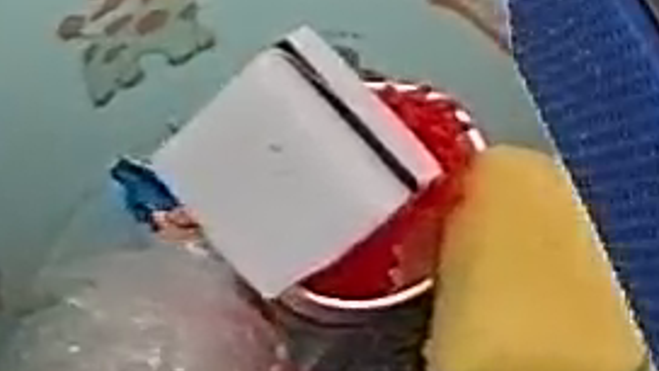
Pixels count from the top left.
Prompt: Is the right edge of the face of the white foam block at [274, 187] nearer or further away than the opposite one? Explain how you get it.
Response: Normal (right, down, forward): [-0.46, 0.39, -0.79]
Result: nearer

